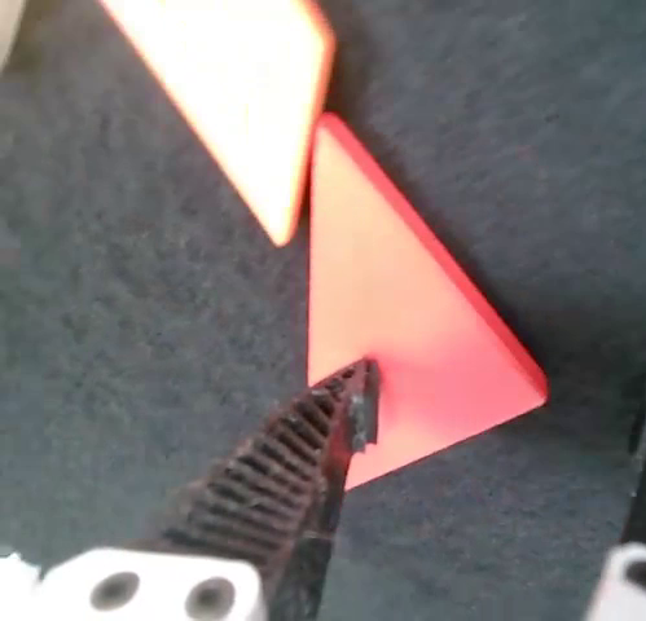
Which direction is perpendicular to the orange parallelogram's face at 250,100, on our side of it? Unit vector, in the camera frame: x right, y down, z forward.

[-0.32, 0.56, -0.77]

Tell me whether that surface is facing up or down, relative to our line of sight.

down

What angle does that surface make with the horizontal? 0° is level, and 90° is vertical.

4 degrees

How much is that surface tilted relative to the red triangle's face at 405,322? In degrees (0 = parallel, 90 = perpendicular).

1 degree

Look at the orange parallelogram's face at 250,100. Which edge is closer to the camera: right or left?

right

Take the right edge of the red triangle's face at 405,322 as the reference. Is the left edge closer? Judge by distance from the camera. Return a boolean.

false

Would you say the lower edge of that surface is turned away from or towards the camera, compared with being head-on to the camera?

away

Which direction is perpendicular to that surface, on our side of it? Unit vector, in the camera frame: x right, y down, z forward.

[-0.32, 0.56, -0.76]

